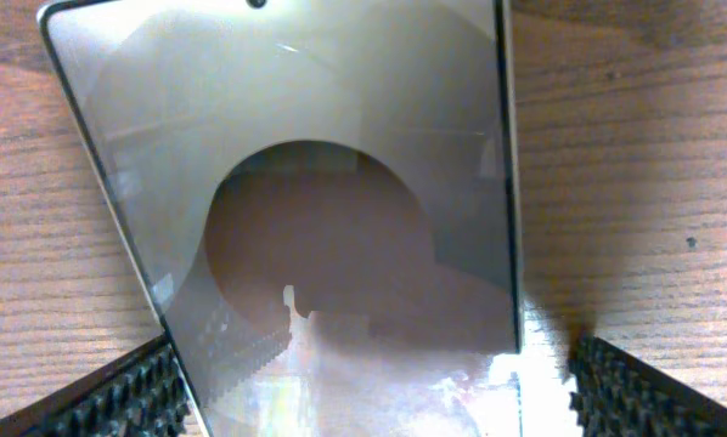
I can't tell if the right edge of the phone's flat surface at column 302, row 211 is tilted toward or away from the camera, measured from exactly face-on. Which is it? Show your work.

Normal (right, down, forward): x=-0.08, y=0.33, z=-0.94
Result: Toward the camera.

